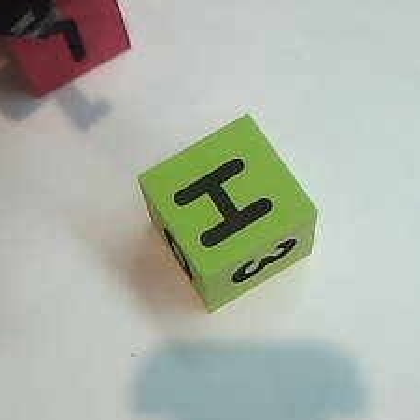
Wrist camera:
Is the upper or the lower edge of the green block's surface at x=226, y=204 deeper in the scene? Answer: The upper edge.
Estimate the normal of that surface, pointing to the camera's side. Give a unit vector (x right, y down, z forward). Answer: x=-0.09, y=-0.35, z=-0.93
